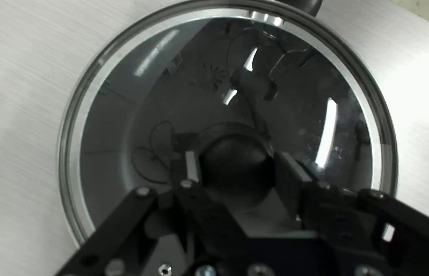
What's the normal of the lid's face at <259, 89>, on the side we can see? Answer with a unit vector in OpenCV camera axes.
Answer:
x=0.07, y=0.06, z=-1.00
